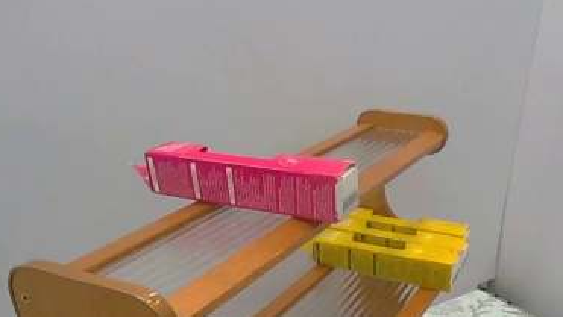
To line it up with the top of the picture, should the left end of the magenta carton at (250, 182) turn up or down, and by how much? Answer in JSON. {"turn": "down", "degrees": 8}
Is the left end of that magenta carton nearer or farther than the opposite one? farther
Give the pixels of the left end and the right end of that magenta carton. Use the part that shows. (135, 166) and (358, 198)
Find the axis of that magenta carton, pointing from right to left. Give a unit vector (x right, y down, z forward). [-0.89, -0.09, 0.45]
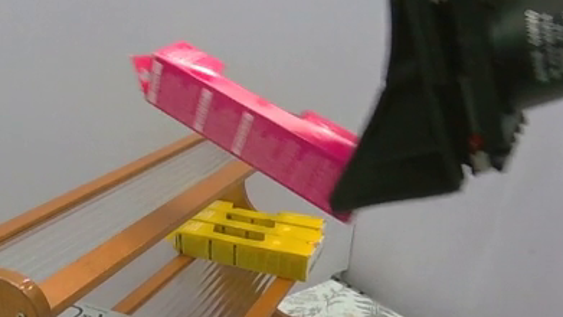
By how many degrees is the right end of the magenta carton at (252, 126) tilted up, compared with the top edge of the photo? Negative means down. -30
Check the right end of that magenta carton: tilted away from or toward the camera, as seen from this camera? toward
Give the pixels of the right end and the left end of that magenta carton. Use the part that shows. (365, 192) and (134, 58)
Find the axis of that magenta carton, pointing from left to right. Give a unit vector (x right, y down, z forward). [0.82, 0.48, -0.30]
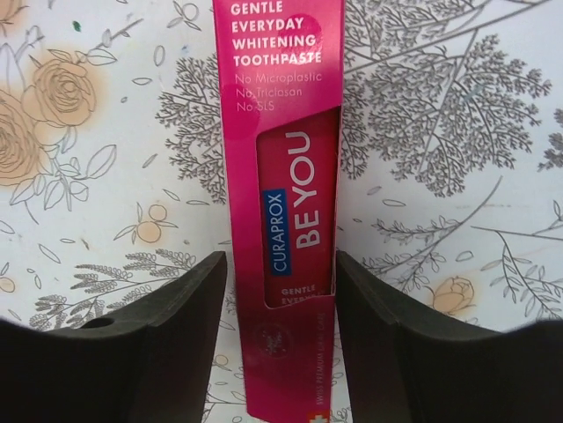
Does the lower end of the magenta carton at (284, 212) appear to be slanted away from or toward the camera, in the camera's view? away
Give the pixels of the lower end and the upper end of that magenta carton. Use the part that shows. (280, 422) and (288, 0)
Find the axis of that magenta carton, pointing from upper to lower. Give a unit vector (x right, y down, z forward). [-0.02, 0.95, 0.30]
